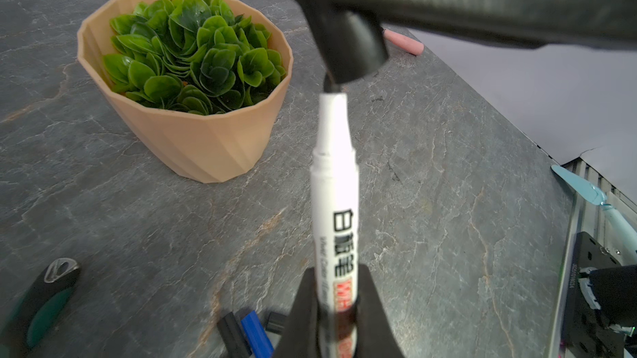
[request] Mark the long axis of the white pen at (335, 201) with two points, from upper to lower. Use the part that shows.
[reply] (334, 76) and (336, 357)
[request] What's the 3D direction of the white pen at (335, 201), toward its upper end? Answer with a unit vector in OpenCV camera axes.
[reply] x=-0.03, y=-0.94, z=-0.33
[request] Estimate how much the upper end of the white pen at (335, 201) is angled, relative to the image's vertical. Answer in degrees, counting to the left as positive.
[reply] 0
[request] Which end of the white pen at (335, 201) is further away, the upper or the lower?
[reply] The lower end.
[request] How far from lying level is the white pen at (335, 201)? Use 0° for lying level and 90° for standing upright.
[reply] 44°.
